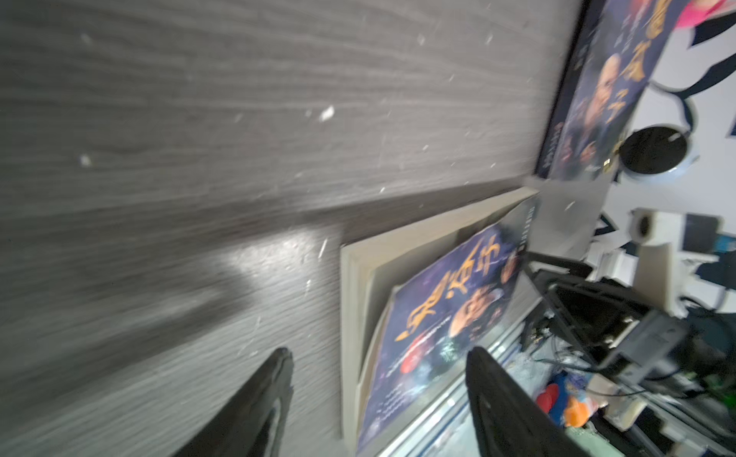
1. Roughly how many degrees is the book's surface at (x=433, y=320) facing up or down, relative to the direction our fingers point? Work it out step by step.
Normal (right, down, forward): x=0.64, y=0.42, z=-0.65
Fingers: x=0.02, y=-0.49, z=0.87
Result: Down by 4 deg
